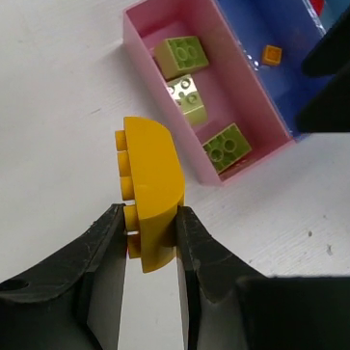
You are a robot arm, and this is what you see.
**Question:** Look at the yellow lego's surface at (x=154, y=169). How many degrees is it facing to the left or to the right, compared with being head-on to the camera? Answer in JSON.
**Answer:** {"direction": "right", "degrees": 5}

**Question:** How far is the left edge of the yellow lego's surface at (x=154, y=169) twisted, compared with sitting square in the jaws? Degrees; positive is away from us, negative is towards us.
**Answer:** -5

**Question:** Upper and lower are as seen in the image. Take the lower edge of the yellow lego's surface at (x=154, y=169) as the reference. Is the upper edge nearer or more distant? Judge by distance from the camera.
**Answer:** more distant

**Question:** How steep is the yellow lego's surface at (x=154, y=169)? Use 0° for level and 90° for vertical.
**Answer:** 45 degrees

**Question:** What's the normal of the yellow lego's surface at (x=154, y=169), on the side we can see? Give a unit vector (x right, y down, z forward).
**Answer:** [0.09, -0.73, -0.68]

